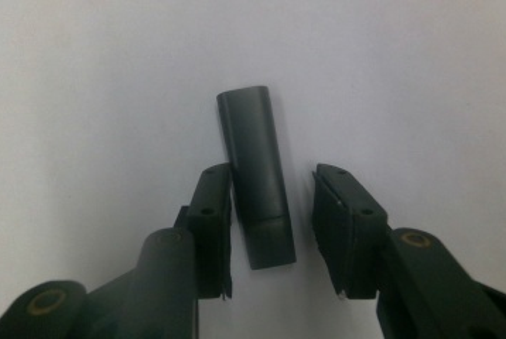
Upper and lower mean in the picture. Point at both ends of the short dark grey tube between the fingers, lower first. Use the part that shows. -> 272,266 and 243,88
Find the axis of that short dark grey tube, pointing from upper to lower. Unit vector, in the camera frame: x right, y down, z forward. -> x=0.16, y=0.99, z=-0.03
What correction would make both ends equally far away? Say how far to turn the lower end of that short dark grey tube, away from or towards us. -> 0 deg
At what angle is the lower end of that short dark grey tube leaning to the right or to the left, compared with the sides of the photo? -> 9 deg right
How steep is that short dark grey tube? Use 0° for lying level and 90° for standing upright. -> 2 deg
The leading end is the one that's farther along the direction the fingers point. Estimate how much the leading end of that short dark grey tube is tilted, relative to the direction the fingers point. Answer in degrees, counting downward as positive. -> -70
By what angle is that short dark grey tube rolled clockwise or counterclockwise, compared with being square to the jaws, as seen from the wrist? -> 10 deg CCW
